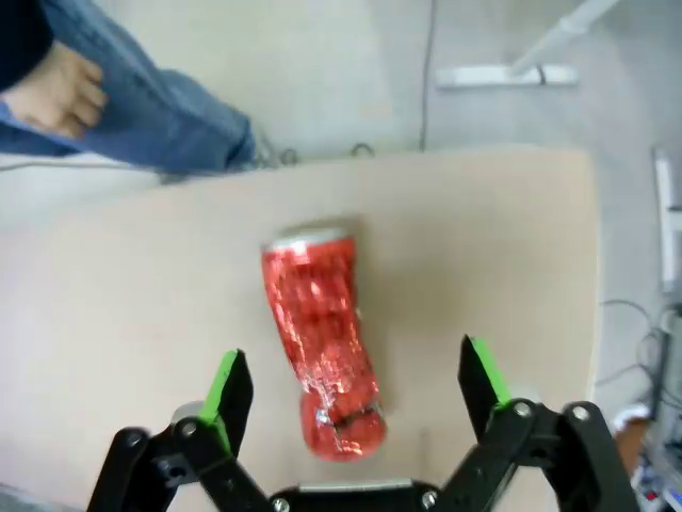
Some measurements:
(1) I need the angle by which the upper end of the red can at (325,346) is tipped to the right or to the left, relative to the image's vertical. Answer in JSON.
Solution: {"direction": "left", "degrees": 15}
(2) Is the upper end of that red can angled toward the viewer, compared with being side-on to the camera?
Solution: Yes
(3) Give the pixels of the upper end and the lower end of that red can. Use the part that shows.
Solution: (296,232) and (355,458)
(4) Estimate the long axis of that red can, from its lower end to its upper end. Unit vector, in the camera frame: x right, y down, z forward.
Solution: (-0.22, -0.96, -0.16)
